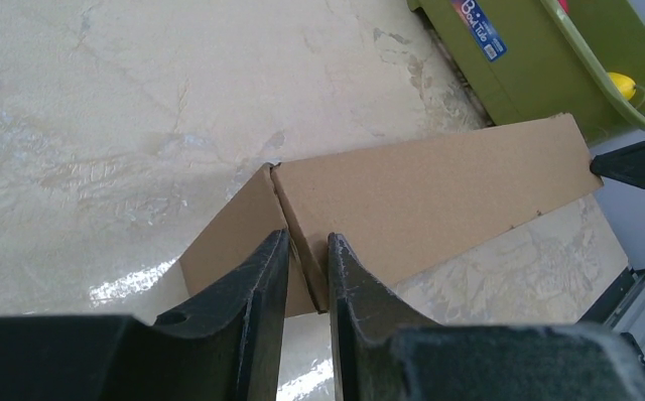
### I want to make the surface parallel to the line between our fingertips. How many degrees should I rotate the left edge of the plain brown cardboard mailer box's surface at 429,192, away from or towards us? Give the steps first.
Normal (right, down, forward): (0.46, -0.33, -0.82)
Line between the fingertips: (1.00, 0.00, 0.00)
Result: turn it 27 deg away from us

